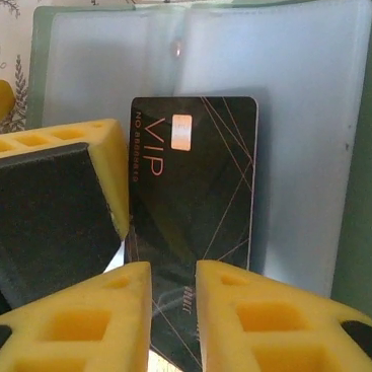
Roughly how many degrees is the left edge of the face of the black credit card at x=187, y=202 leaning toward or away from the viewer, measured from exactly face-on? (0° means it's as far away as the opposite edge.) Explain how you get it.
Normal (right, down, forward): x=-0.58, y=0.11, z=-0.80
Result: away by 36 degrees
